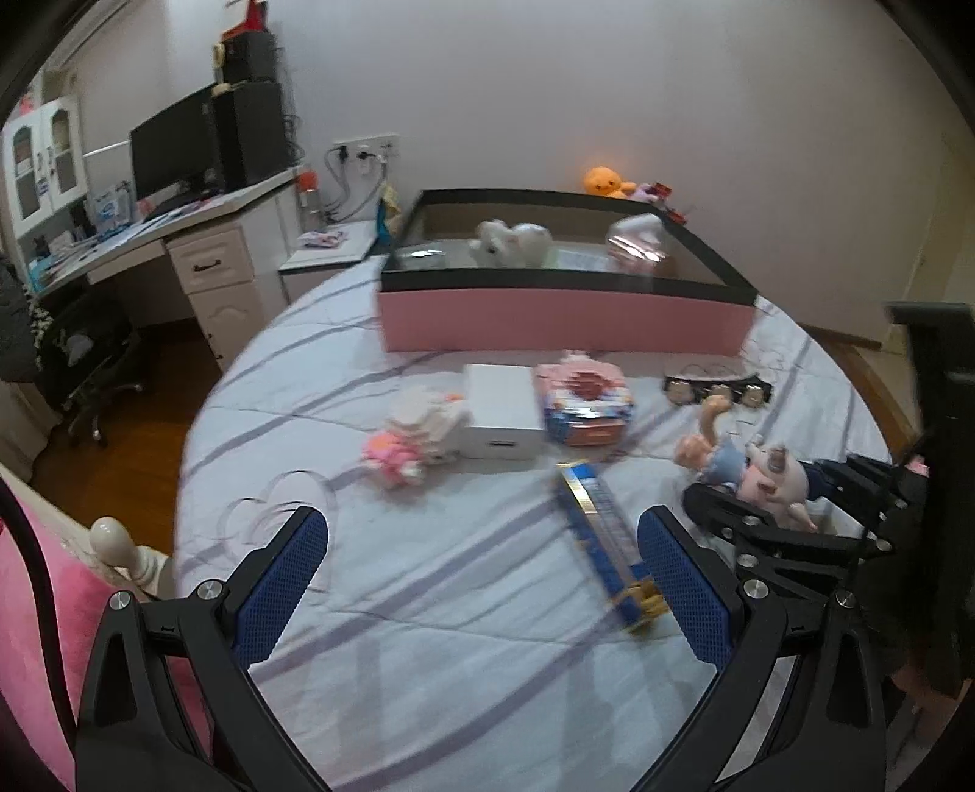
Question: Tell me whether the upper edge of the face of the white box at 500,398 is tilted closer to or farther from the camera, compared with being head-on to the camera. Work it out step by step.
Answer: Normal (right, down, forward): (0.05, -0.73, -0.68)
Result: farther

